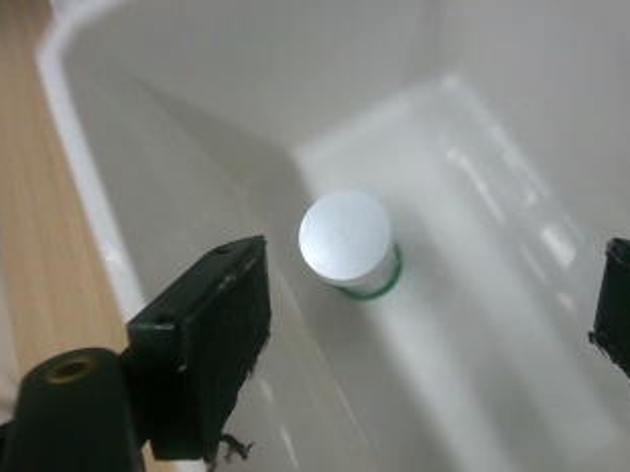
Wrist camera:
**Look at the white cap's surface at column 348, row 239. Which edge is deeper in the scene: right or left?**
The left edge

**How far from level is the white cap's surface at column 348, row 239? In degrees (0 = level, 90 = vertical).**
4 degrees

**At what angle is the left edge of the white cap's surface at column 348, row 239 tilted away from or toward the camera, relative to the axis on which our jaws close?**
7 degrees away from the camera

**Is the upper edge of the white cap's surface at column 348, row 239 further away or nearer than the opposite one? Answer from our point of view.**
Further away

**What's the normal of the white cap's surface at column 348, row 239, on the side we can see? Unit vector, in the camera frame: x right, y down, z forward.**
[-0.26, -0.26, -0.93]

